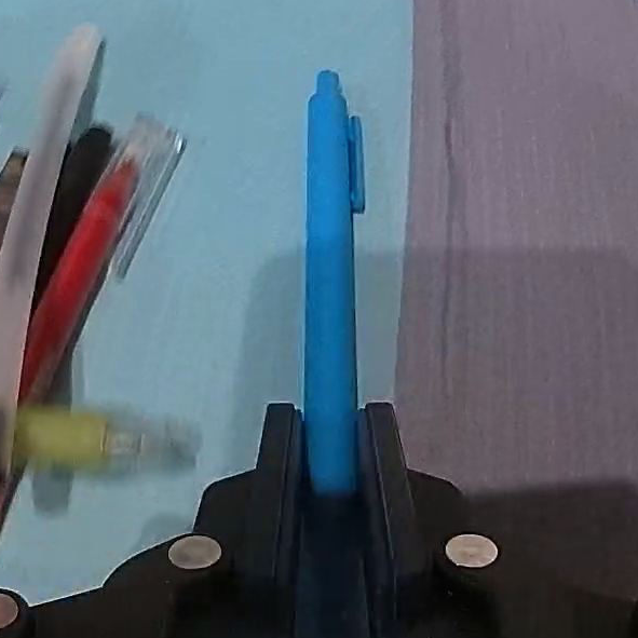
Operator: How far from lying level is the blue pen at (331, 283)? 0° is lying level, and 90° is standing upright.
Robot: 3 degrees
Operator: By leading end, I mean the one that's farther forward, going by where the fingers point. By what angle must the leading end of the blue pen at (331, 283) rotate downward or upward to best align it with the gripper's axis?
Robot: Turn it down by 41 degrees
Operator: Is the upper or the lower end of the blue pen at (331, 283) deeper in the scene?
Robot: Upper
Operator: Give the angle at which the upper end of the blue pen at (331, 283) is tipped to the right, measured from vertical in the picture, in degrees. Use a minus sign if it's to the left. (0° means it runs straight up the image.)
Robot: 1
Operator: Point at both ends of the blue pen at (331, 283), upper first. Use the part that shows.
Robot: (335, 70) and (326, 496)
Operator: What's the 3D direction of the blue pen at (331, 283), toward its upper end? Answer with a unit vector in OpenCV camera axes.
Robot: [0.03, -0.88, 0.48]
